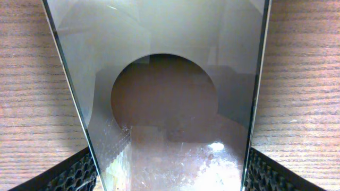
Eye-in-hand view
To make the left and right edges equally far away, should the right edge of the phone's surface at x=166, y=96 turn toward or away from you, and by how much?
turn it 2° away from me
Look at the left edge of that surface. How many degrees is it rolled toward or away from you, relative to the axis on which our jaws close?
0°
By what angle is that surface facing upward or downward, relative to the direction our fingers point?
5° up
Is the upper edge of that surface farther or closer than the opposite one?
closer
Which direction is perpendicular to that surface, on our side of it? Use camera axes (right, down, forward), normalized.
x=-0.01, y=0.36, z=-0.93
